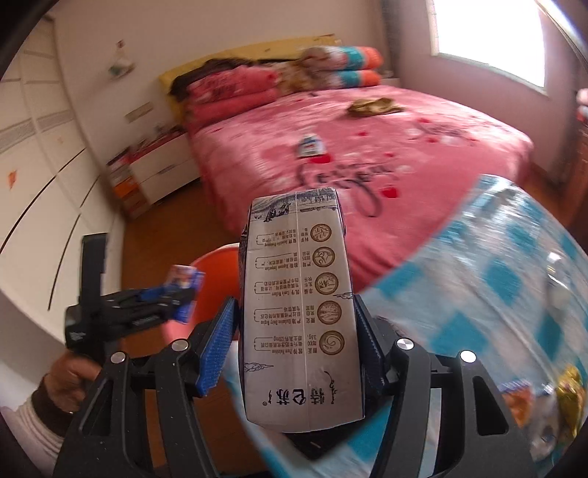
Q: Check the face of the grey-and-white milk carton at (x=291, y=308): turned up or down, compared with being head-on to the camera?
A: Up
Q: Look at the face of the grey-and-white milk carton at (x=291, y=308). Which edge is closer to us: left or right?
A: Right
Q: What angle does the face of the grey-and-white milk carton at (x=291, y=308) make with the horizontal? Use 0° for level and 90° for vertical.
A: 12 degrees
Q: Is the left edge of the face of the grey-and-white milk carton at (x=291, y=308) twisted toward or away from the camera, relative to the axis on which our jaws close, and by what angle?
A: Away by 9 degrees
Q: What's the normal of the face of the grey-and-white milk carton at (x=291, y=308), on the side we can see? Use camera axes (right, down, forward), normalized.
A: x=-0.16, y=-0.53, z=-0.83
